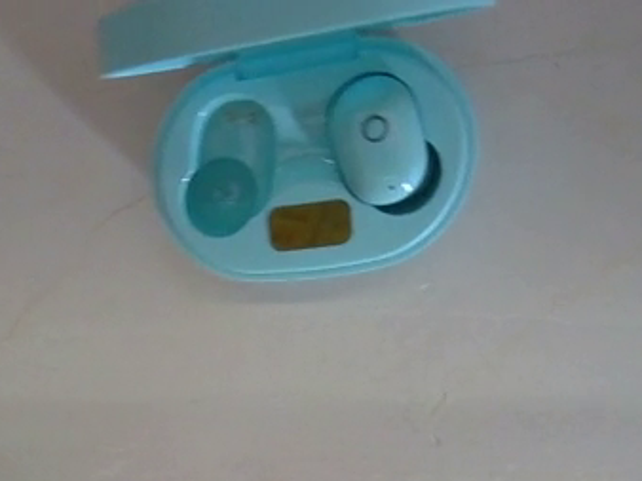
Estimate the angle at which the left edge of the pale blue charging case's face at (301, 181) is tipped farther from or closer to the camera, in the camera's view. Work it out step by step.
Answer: Normal (right, down, forward): (-0.06, 0.16, -0.99)
Result: 5 degrees farther from the camera.
